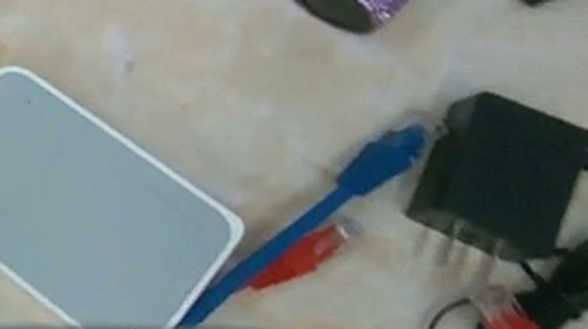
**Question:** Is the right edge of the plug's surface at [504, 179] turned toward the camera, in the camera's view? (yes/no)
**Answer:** No.

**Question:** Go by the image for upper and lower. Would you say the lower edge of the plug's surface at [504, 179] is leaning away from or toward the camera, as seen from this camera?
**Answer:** Toward the camera.

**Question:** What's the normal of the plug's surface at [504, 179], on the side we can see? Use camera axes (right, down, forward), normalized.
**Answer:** [0.34, -0.12, -0.93]

